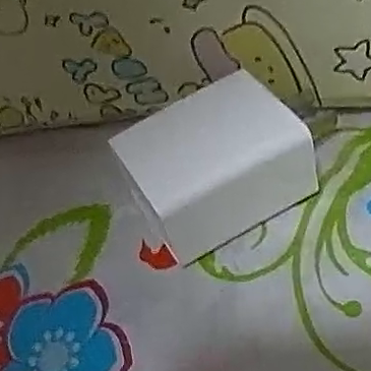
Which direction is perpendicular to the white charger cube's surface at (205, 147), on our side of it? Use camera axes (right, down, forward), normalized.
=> (-0.25, -0.66, -0.71)
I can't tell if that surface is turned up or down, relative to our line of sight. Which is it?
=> up
